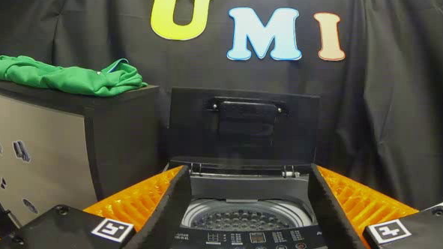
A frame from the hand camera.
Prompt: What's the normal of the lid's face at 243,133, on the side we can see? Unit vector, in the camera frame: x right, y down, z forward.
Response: [0.01, 0.17, -0.98]

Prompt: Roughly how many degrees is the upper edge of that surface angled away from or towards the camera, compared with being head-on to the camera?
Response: Towards the camera by 12°

